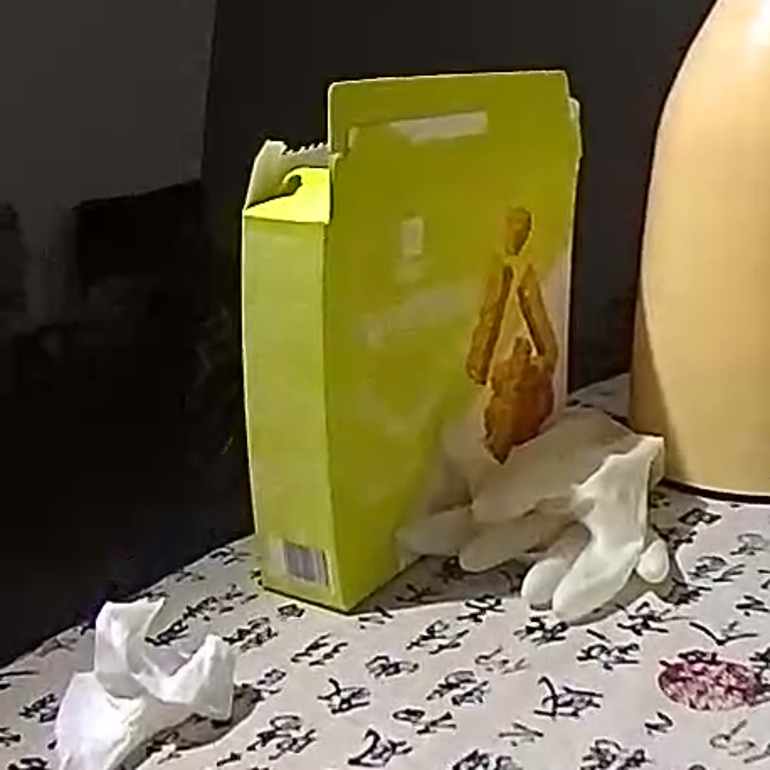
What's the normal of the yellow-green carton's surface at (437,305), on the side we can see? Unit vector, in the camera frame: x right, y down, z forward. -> [0.80, 0.08, -0.59]
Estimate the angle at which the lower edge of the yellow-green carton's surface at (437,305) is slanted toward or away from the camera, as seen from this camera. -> 7° away.
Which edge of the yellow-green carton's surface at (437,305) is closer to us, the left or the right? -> Left.
